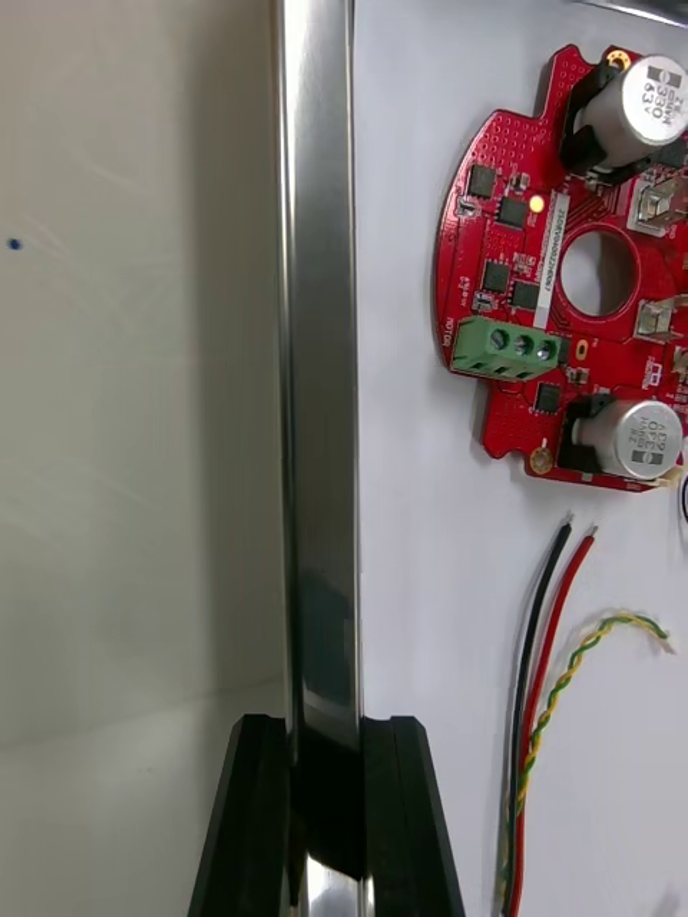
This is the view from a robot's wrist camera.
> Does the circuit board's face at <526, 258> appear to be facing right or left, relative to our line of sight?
right
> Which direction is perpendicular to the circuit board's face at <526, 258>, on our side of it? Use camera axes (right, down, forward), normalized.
x=0.26, y=0.10, z=-0.96
